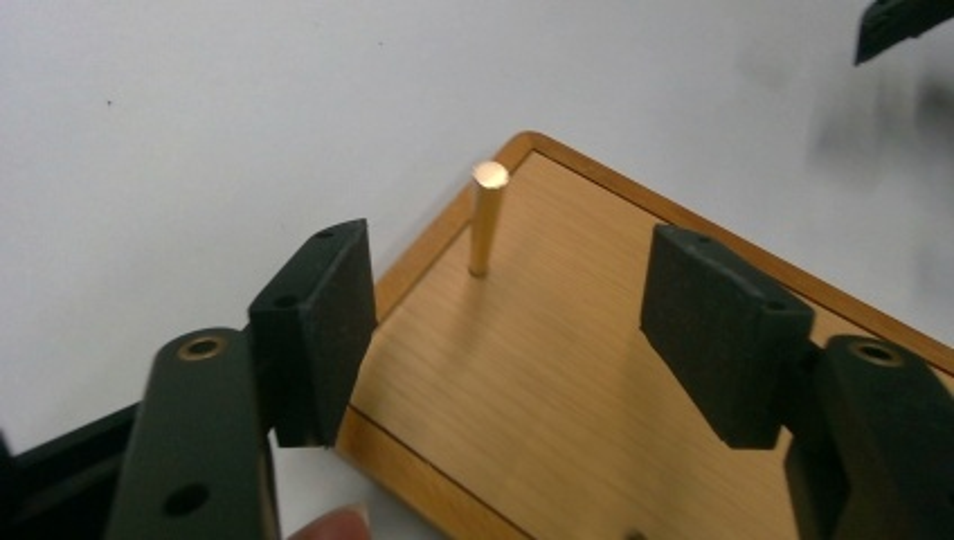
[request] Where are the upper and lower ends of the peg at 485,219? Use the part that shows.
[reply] 494,161 and 476,276
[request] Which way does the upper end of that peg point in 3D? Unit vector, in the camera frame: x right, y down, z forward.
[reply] x=0.10, y=-0.62, z=-0.78
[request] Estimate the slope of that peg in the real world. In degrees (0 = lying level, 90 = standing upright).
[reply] 84 degrees
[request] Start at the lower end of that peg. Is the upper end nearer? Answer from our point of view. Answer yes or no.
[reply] Yes
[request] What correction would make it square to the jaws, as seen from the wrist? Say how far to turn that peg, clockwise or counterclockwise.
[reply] Turn it 7 degrees counterclockwise
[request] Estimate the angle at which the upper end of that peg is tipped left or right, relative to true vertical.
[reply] 2 degrees left
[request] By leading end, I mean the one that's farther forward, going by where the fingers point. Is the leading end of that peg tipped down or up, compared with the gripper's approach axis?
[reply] Down
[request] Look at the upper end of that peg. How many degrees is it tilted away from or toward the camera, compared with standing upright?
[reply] 6 degrees away
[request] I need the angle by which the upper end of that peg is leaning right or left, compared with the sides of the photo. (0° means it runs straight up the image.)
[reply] 9 degrees right
